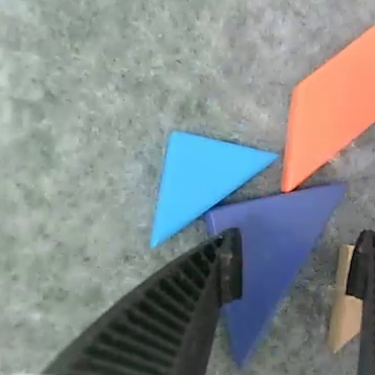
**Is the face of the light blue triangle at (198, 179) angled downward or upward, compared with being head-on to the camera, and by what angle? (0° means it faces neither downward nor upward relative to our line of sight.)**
0°

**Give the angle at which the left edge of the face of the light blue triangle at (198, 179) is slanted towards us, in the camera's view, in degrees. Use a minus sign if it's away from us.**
8

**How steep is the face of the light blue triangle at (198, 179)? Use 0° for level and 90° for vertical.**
1°

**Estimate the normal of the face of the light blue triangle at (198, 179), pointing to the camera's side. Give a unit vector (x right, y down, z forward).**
(0.11, 0.02, -0.99)

